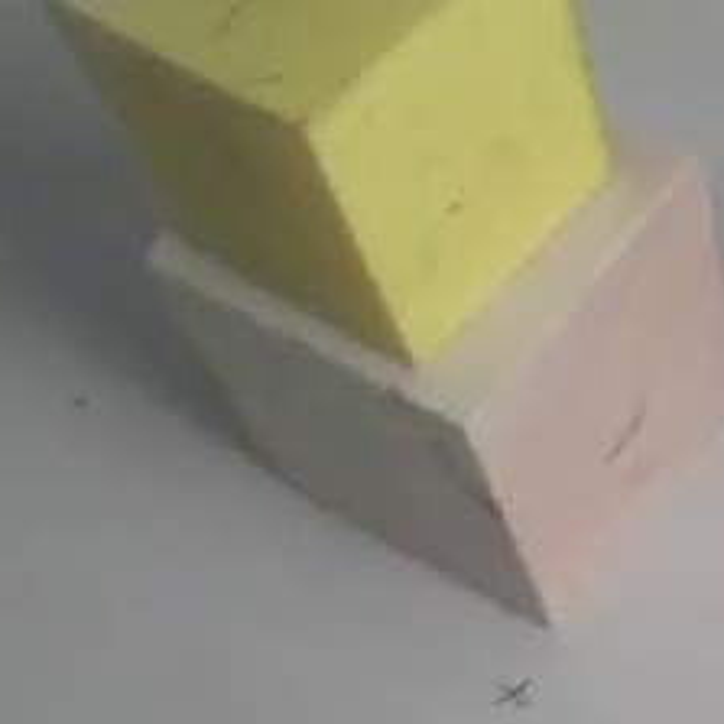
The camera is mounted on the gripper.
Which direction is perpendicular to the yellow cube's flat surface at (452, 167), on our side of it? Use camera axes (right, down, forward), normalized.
x=0.67, y=0.43, z=-0.61
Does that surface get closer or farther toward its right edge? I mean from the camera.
Farther.
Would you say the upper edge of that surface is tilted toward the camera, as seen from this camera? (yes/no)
Yes.
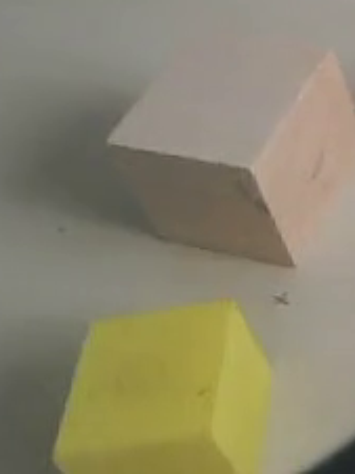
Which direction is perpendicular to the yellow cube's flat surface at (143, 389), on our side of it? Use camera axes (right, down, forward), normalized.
x=-0.31, y=-0.58, z=-0.76
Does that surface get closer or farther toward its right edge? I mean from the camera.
Closer.
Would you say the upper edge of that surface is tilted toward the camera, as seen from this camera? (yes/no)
No.
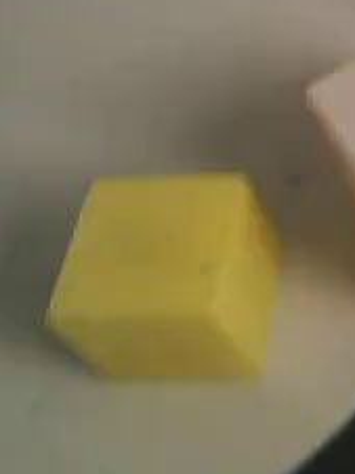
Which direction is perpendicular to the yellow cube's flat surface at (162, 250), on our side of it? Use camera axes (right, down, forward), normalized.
x=-0.30, y=-0.52, z=-0.80
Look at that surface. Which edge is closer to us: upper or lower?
The lower edge.
